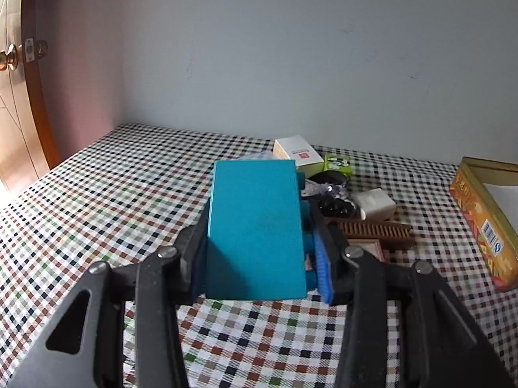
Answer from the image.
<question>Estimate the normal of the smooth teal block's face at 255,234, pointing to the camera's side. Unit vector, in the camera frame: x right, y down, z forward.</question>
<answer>(-0.01, -0.37, -0.93)</answer>
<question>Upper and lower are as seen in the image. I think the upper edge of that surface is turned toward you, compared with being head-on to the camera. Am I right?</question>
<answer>nope</answer>
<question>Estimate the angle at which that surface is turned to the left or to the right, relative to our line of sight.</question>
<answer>to the left by 2 degrees</answer>
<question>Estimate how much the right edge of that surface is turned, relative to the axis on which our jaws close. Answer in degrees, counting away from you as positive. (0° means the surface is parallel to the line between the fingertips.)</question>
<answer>-1</answer>
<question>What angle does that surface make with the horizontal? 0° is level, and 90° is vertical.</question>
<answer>30 degrees</answer>
